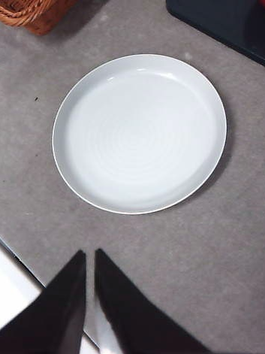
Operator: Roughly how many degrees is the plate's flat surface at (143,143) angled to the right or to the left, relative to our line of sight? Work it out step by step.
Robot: Normal (right, down, forward): [-0.15, -0.29, -0.95]
Result: Left by 8°
